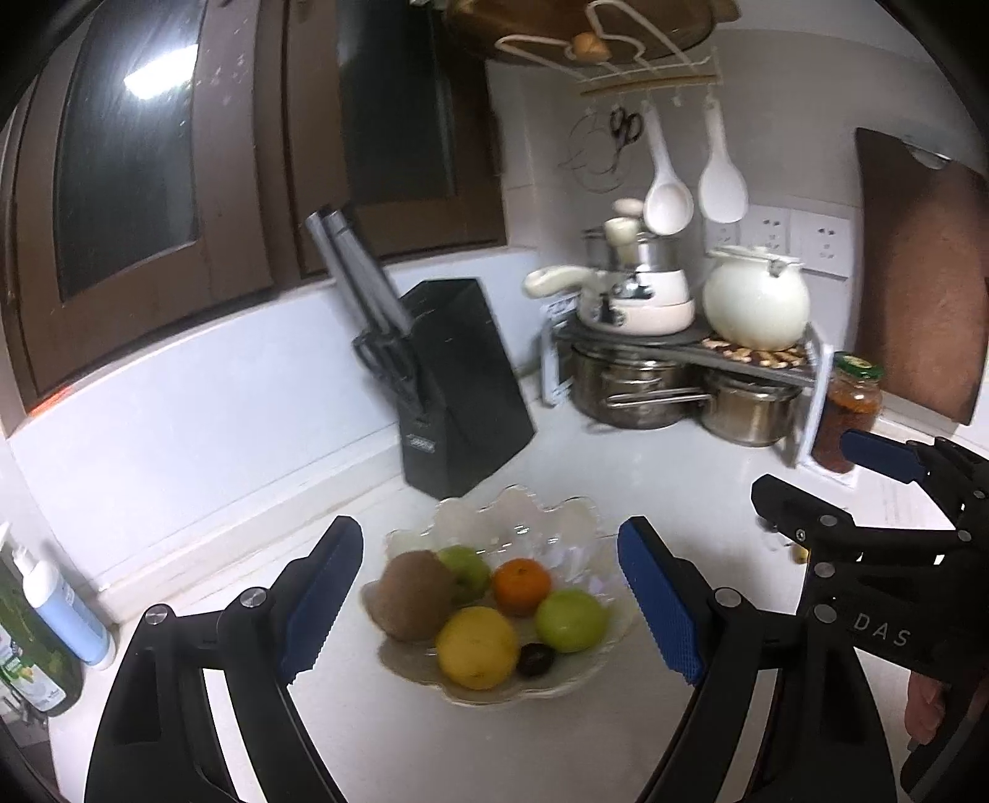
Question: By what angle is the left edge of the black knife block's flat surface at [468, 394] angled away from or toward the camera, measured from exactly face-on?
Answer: toward by 47 degrees

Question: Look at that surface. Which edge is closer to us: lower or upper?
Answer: upper

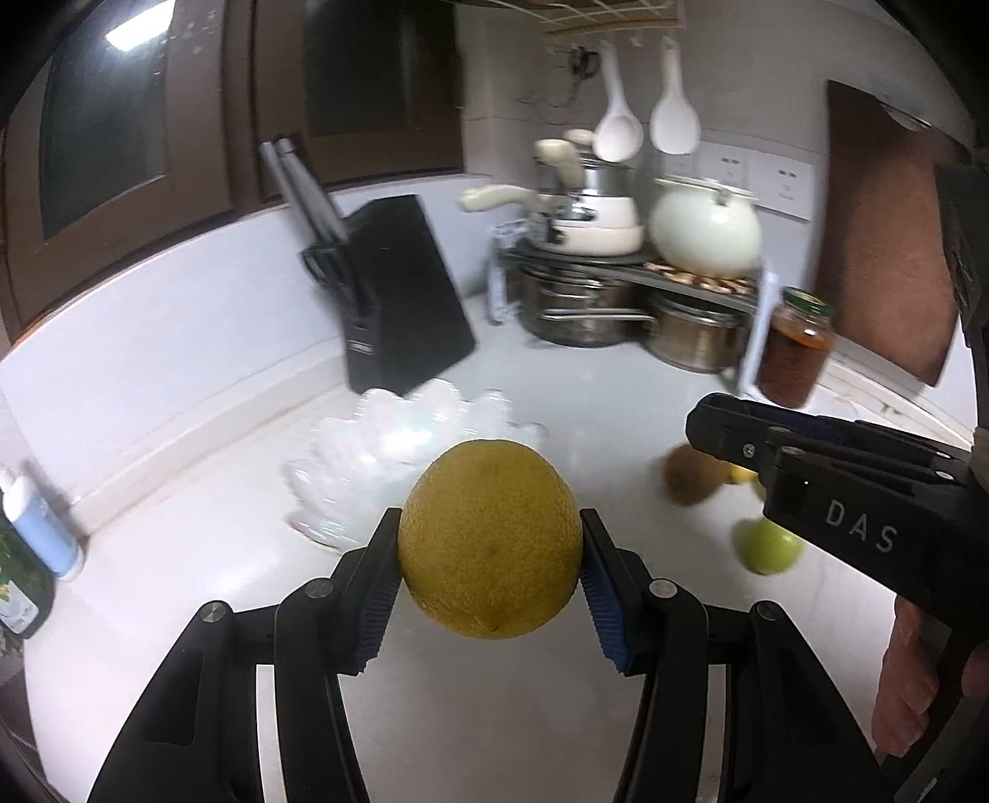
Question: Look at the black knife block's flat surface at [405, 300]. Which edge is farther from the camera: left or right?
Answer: right

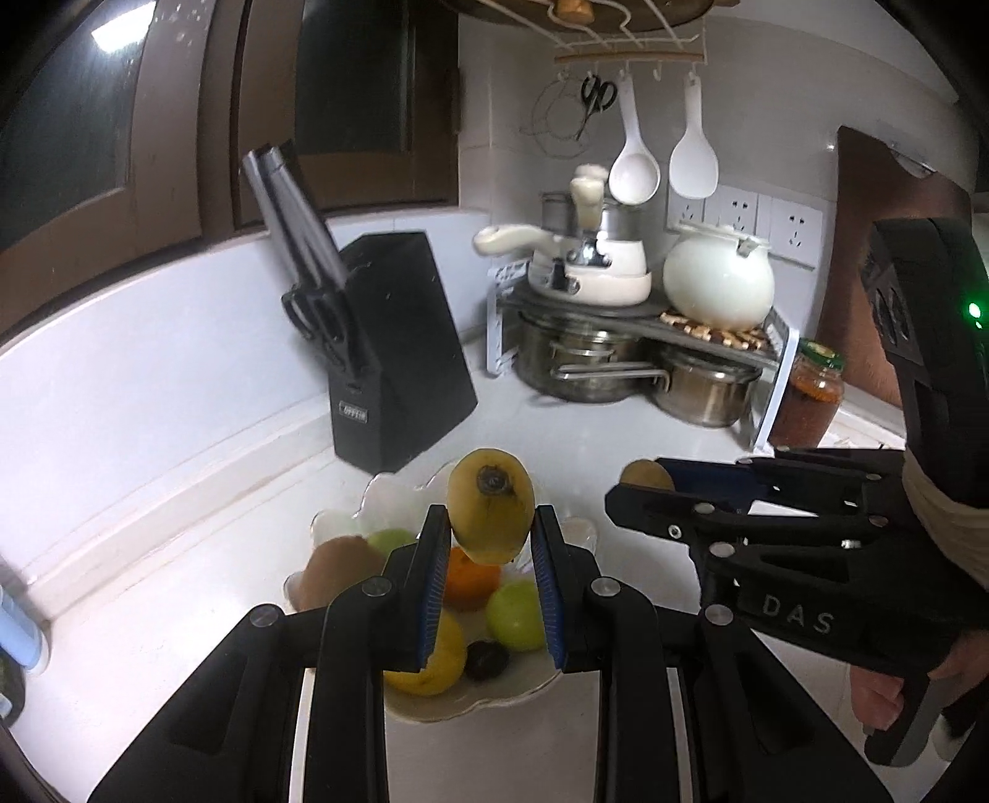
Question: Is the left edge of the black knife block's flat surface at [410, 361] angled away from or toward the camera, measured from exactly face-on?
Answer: toward

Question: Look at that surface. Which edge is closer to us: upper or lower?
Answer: upper

